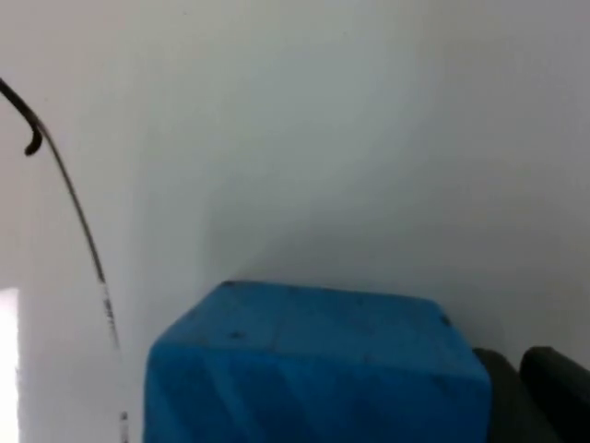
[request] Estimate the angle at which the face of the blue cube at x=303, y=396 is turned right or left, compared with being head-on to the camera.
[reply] Left by 8 degrees
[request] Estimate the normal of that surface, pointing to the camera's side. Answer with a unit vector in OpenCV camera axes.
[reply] (-0.15, 0.02, -0.99)
